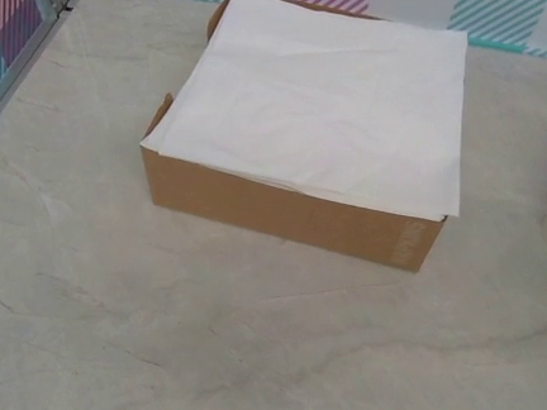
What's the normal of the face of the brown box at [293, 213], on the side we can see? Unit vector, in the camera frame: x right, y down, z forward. [-0.27, 0.75, -0.60]
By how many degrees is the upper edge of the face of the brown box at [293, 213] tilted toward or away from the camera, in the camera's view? Toward the camera by 52°
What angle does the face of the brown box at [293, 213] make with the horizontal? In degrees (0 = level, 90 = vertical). 88°
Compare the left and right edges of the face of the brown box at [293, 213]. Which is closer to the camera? The right edge
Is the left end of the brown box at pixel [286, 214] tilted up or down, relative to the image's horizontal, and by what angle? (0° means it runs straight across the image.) Up by 15°
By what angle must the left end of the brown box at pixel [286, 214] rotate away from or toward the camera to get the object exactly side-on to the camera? Turn it toward the camera by 5°
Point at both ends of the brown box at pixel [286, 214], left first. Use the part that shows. [135, 174] and [434, 253]
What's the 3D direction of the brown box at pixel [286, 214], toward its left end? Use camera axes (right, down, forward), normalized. [-0.96, -0.25, 0.12]
